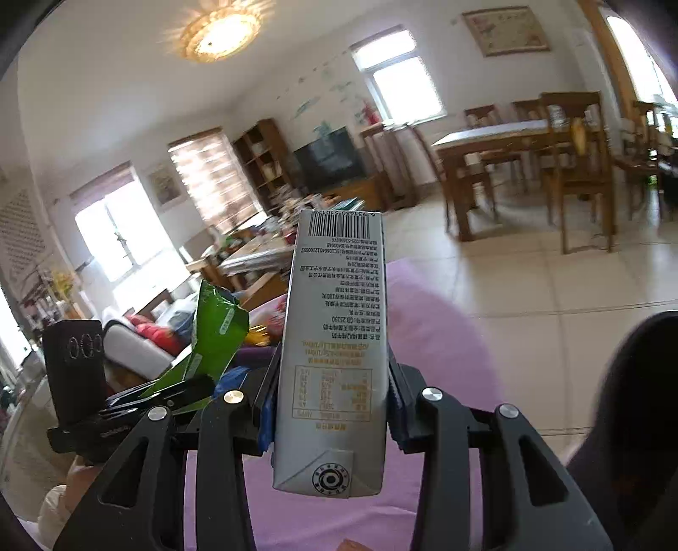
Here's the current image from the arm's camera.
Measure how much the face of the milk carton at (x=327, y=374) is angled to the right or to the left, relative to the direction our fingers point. 0°
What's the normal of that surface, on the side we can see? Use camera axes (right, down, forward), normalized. [0.01, -0.49, -0.87]
